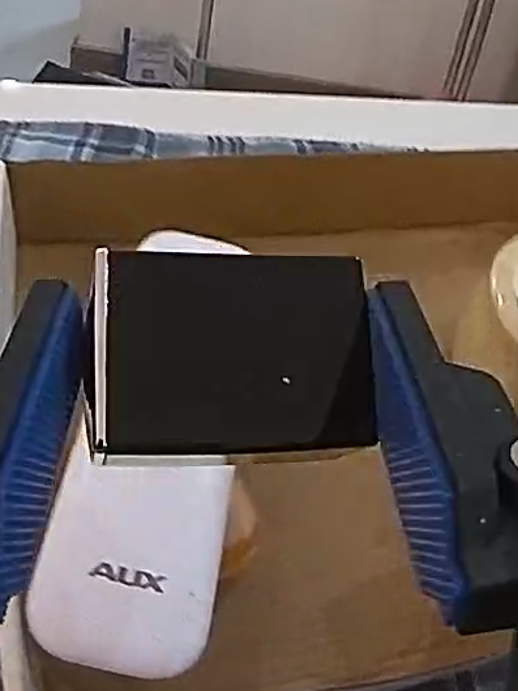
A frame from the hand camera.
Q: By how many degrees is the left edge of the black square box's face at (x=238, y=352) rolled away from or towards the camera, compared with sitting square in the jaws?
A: towards the camera by 6°
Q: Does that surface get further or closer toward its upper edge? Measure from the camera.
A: further
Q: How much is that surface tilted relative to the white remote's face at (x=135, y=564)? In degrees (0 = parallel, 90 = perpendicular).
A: 25°
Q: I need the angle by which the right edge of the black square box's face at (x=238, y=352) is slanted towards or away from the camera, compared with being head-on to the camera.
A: away from the camera by 8°
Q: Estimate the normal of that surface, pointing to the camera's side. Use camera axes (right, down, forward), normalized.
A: x=0.16, y=-0.26, z=-0.95
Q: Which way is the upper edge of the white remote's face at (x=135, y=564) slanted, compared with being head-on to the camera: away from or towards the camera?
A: away from the camera
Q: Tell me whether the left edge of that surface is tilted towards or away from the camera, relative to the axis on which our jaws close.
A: towards the camera
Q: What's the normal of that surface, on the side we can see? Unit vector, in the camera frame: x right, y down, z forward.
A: x=0.21, y=-0.63, z=-0.75
